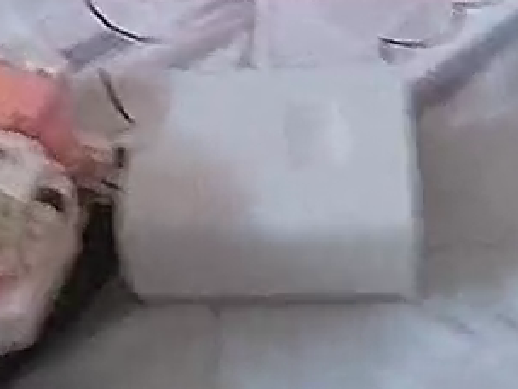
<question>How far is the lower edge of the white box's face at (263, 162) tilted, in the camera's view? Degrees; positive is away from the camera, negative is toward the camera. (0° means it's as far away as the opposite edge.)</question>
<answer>-38</answer>
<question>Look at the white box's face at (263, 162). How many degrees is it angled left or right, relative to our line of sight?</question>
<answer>3° left</answer>
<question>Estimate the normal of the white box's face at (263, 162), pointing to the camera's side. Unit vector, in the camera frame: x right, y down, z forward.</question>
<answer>(-0.05, -0.60, -0.80)</answer>
